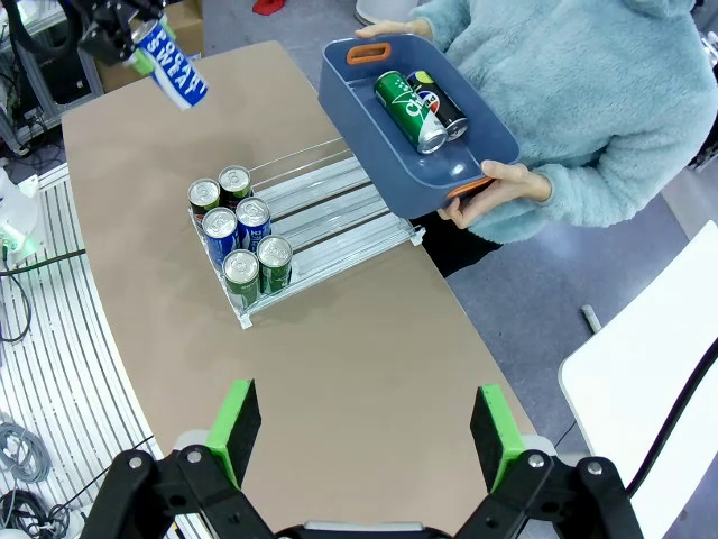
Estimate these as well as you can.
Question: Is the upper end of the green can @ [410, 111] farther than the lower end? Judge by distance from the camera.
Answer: Yes

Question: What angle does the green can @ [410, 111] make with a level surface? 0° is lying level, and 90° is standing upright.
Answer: 1°

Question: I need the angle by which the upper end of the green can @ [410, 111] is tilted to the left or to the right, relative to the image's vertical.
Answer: To the left by 39°

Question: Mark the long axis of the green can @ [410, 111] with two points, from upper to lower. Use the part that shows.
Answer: [380, 76] and [438, 148]

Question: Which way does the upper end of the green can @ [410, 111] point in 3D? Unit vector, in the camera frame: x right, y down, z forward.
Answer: [-0.52, -0.83, 0.21]

